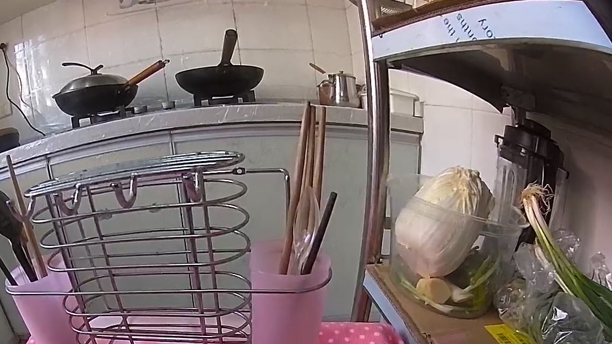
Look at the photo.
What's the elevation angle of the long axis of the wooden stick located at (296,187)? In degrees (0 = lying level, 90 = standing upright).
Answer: 66 deg
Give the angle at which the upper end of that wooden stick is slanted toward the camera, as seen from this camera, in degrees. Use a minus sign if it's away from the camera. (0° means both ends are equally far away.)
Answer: -9
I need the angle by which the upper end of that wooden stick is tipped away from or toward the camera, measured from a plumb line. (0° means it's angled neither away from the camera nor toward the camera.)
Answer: 22 deg away
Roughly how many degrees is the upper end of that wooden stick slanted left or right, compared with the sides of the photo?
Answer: 9 deg right
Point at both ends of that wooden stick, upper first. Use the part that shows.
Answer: (307,100) and (281,274)
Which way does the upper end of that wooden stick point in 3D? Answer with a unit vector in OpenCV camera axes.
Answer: x=0.16, y=-0.97, z=0.20
